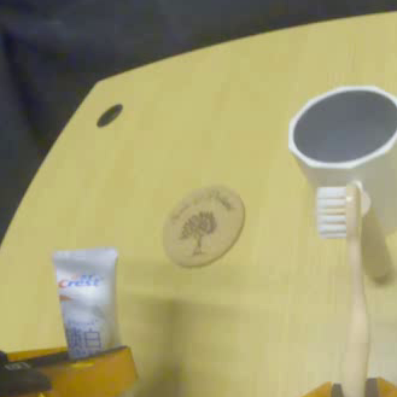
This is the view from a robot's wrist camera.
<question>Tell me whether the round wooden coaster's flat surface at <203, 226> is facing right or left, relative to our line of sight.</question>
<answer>left</answer>
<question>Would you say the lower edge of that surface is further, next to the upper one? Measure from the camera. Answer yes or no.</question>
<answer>no</answer>
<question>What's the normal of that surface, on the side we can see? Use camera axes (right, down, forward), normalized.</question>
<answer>x=-0.49, y=-0.55, z=-0.67</answer>
